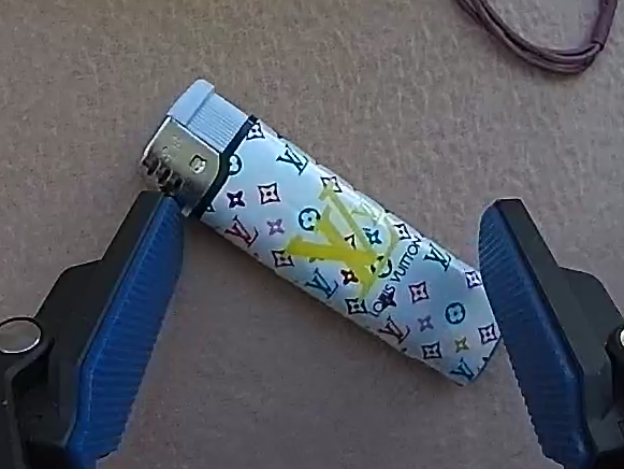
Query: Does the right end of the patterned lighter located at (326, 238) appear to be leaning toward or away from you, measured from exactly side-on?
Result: away from me
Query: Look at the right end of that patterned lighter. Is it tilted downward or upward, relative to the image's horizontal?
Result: downward
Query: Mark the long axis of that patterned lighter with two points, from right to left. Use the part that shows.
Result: (494, 352) and (165, 115)
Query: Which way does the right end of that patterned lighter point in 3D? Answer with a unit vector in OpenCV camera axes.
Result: x=0.80, y=0.59, z=0.14
